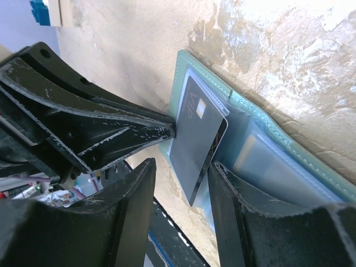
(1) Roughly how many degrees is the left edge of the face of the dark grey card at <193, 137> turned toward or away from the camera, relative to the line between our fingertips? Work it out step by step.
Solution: Normal (right, down, forward): x=-0.89, y=0.14, z=-0.43
Line between the fingertips: x=1.00, y=0.00, z=-0.02
Result: 62 deg away
